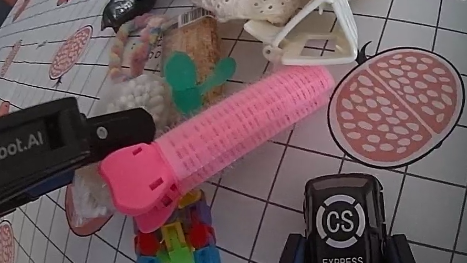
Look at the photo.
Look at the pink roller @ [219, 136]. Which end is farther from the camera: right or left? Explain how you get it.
Ends: right [330, 72]; left [115, 208]
Axis, left to right (right, down, forward): [0.82, -0.50, 0.28]
Result: the right end
